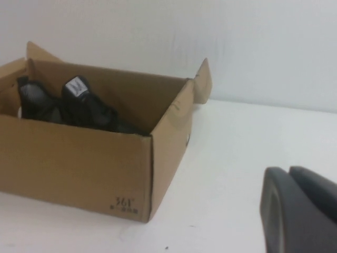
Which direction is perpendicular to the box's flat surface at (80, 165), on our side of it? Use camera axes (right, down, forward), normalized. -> x=-0.26, y=0.47, z=-0.84
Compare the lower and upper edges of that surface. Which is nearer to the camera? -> upper
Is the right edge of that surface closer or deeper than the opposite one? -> closer
